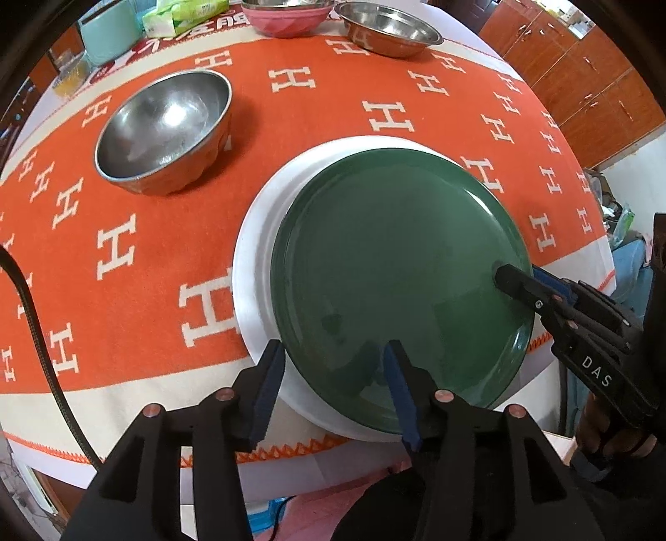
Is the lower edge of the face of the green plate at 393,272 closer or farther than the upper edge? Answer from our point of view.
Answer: closer
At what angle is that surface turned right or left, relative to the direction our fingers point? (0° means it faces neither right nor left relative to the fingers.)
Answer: right by 6°
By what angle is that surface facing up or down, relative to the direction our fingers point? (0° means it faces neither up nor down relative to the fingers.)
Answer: up by 25°
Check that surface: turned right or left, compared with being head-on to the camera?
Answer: right
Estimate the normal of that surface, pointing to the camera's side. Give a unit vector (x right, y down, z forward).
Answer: [0.12, -0.22, -0.97]
